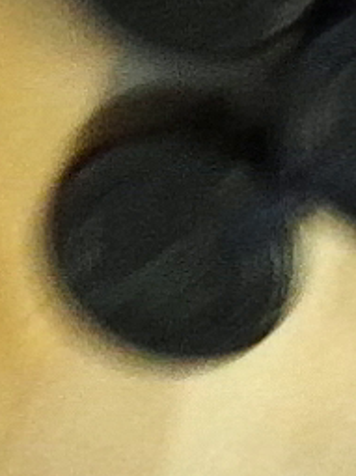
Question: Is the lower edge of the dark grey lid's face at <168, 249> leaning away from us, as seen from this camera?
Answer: yes

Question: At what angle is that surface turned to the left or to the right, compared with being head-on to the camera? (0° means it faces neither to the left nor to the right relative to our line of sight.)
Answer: 10° to the left

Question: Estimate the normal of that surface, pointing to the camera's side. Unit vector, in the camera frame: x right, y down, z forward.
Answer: (-0.15, 0.39, -0.91)

